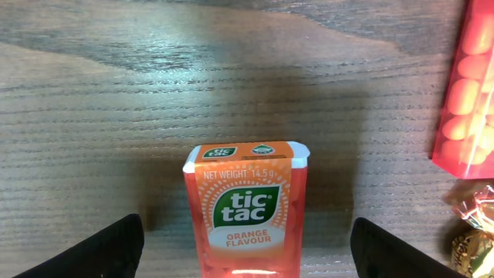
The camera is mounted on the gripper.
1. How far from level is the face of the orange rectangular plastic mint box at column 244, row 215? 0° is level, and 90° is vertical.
1 degree.
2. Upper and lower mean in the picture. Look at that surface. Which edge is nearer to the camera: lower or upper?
Upper.
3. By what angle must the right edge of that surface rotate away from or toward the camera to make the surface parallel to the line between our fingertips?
Turn it 4 degrees toward the camera.
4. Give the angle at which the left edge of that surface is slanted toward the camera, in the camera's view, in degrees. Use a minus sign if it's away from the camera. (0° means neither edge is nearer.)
1
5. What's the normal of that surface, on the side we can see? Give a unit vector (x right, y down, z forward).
x=0.02, y=0.33, z=-0.94
